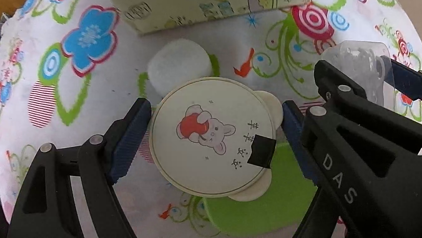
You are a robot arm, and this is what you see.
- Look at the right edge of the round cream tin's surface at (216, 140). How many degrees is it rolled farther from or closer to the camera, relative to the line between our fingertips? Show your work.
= Normal (right, down, forward): [-0.04, -0.22, -0.98]
Line between the fingertips: [1.00, 0.00, 0.00]
Result: Closer by 2 degrees
